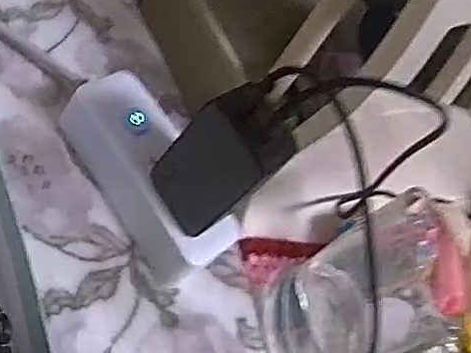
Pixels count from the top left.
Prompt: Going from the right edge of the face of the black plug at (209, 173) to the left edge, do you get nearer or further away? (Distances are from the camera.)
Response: further away

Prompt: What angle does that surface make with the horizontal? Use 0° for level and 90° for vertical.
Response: 87°

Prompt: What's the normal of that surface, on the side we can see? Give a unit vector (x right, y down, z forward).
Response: x=-0.55, y=0.33, z=-0.77

